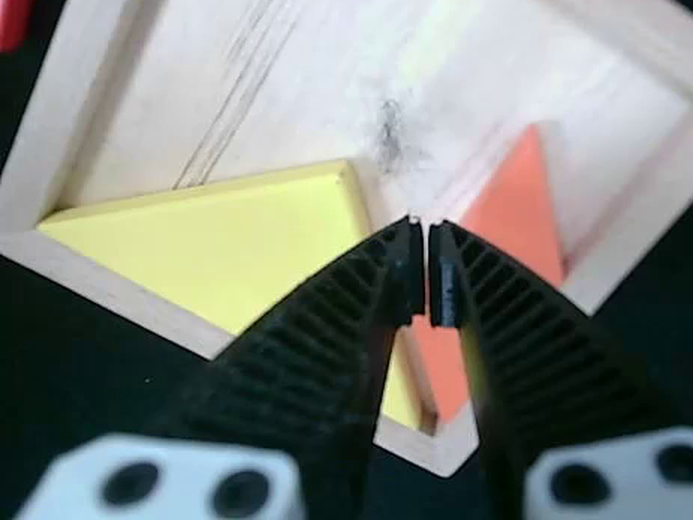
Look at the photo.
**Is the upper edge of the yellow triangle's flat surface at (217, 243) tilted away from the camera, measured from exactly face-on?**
No.

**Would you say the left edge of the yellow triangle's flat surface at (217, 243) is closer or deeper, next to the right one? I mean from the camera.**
Deeper.

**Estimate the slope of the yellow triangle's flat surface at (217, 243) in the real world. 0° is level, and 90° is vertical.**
2°.

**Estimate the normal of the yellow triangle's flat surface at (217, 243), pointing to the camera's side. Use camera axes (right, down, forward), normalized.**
(-0.19, 0.48, -0.85)

